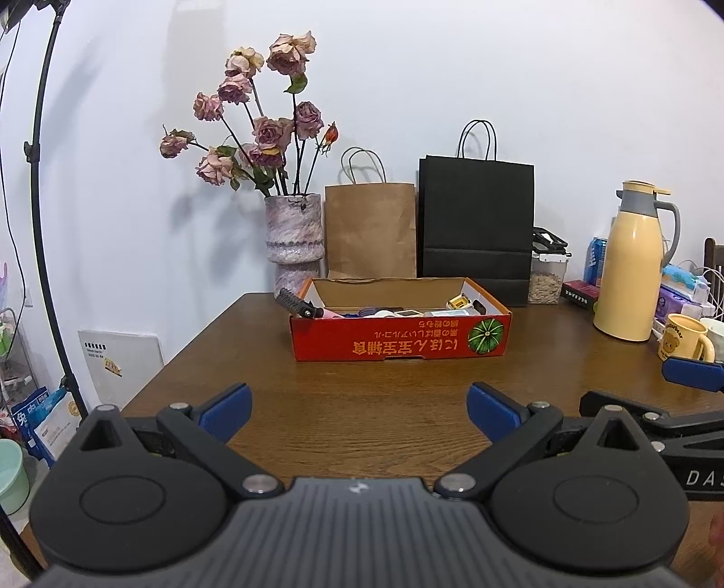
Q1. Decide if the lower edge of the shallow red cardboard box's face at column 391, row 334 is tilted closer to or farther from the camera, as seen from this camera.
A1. farther

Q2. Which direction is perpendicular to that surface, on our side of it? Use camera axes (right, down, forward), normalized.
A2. [0.03, 0.36, -0.93]

